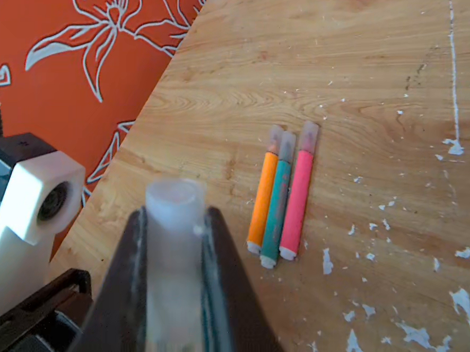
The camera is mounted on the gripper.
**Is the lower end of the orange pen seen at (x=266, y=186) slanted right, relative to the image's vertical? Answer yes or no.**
no

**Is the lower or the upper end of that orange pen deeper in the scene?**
upper

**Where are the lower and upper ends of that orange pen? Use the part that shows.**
(x=252, y=253) and (x=278, y=125)

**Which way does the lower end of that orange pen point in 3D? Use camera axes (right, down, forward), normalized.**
[-0.29, 0.87, -0.40]

